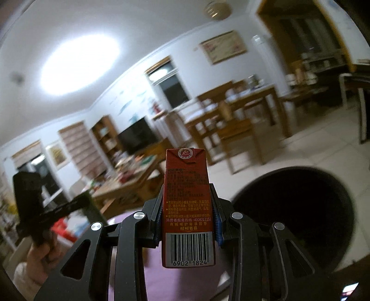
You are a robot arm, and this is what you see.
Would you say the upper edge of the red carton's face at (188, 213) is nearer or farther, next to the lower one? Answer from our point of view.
Farther.

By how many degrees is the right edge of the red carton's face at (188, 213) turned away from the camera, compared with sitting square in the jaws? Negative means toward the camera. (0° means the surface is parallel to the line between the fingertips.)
1

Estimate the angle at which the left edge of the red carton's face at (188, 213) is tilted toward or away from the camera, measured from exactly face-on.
Toward by 2°.

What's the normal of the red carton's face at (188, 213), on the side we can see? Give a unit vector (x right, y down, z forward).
[0.02, -0.57, -0.82]

